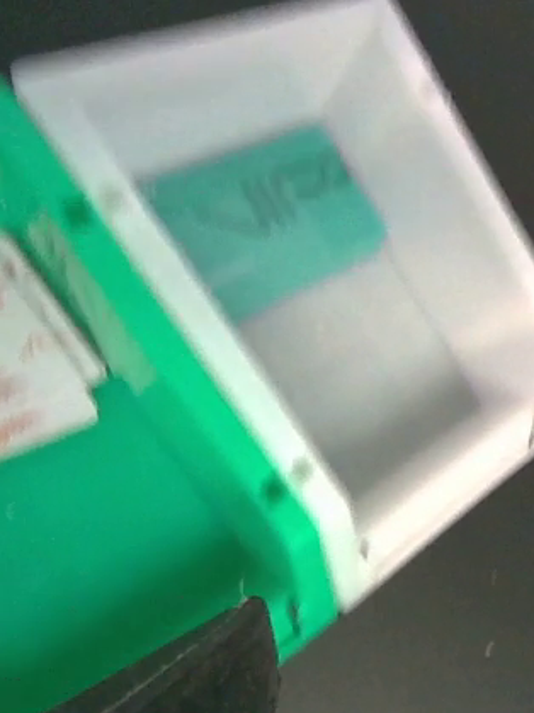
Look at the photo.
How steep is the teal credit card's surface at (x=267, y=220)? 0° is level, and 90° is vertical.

2 degrees

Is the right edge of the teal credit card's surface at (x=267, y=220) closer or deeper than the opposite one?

deeper

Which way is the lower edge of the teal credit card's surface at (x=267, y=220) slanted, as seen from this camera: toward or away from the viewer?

toward the viewer

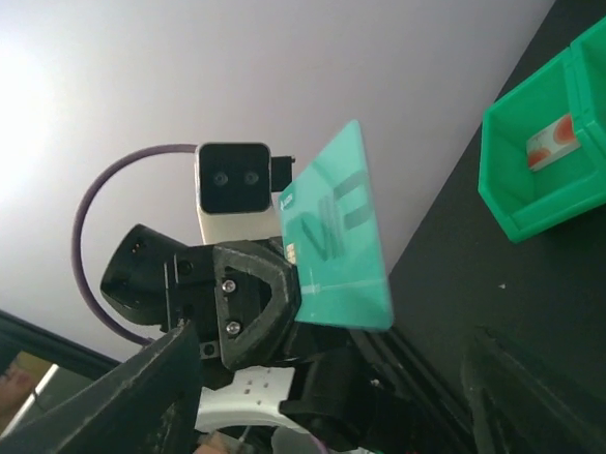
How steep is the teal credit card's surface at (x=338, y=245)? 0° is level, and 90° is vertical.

32 degrees

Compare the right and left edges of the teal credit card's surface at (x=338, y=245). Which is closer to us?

the right edge

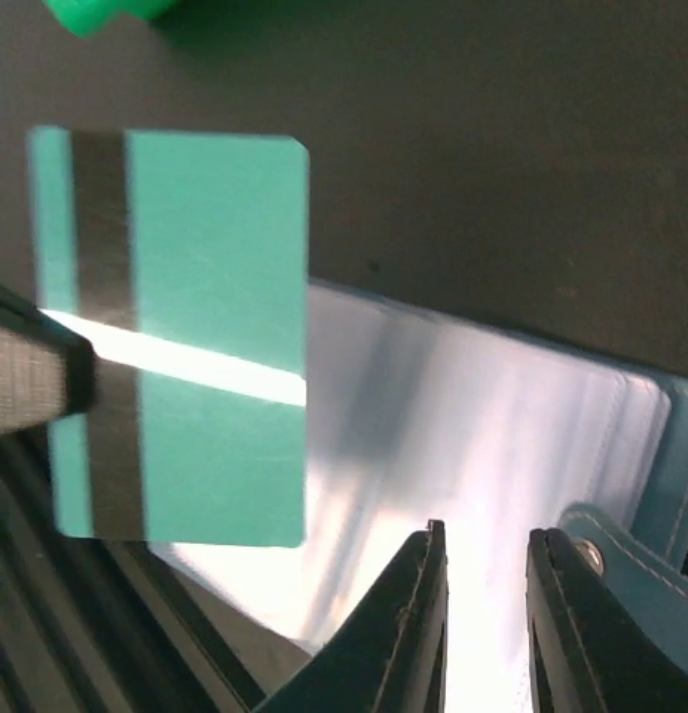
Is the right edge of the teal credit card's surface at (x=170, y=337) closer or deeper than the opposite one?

closer

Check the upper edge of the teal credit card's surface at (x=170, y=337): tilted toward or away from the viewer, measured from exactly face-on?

toward the viewer

